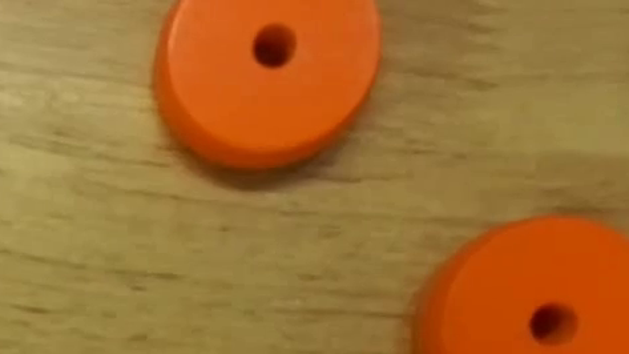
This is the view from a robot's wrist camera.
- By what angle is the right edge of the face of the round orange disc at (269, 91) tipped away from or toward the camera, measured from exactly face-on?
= Away by 13°.
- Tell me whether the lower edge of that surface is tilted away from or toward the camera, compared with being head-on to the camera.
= Toward.
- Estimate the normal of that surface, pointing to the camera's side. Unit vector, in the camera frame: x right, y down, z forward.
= x=0.26, y=-0.24, z=-0.93
